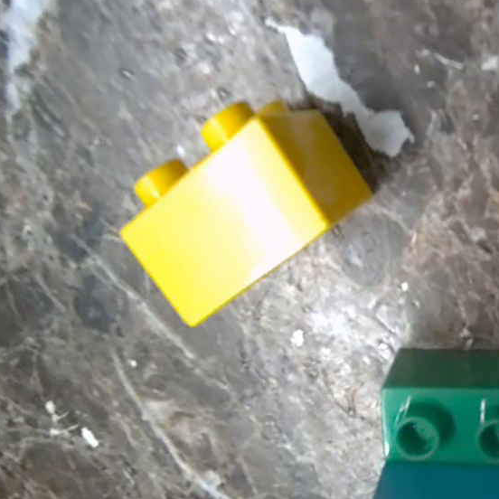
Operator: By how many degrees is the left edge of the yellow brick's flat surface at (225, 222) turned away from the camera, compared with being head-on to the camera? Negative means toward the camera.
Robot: 26
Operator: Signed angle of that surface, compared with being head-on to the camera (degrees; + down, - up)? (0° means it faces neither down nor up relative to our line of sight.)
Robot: 13
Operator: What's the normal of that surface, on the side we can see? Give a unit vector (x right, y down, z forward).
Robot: x=-0.40, y=0.24, z=-0.89
